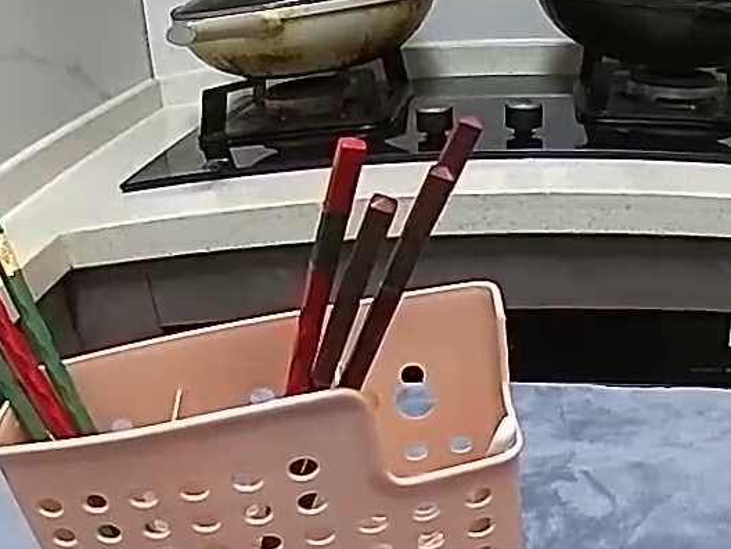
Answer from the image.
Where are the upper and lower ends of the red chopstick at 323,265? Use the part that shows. 353,137 and 296,394
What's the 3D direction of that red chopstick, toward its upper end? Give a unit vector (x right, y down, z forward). [0.20, -0.84, -0.50]
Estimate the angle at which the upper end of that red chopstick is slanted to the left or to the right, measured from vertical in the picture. 13 degrees right
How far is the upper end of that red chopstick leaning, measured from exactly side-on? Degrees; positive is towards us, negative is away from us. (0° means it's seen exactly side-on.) 31
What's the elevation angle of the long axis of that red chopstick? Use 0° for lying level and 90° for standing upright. 68 degrees
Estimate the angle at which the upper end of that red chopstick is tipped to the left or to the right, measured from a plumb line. 19 degrees right
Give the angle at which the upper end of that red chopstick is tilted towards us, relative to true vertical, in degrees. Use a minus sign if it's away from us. 11
